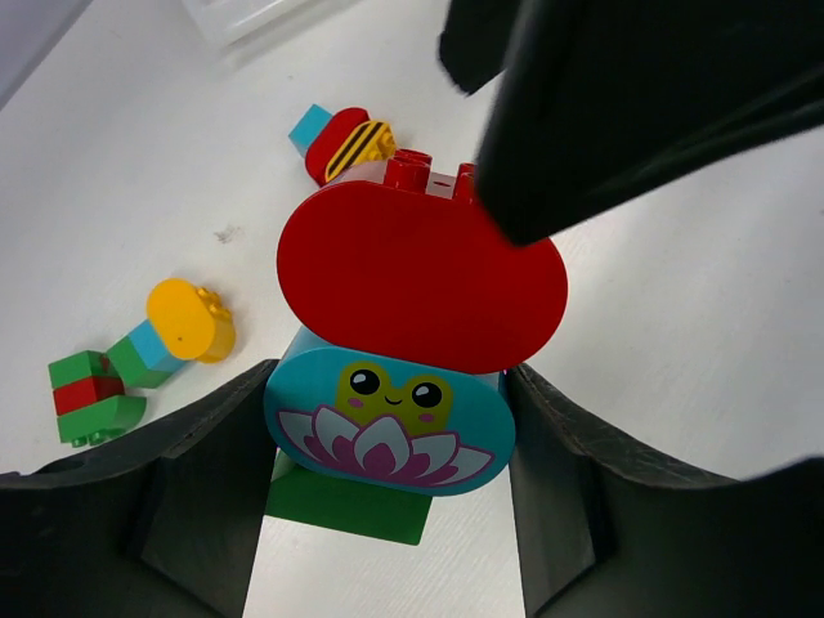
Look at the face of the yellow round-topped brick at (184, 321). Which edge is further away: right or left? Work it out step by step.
Normal (right, down, forward): x=-0.10, y=-0.20, z=-0.97
Result: The left edge.
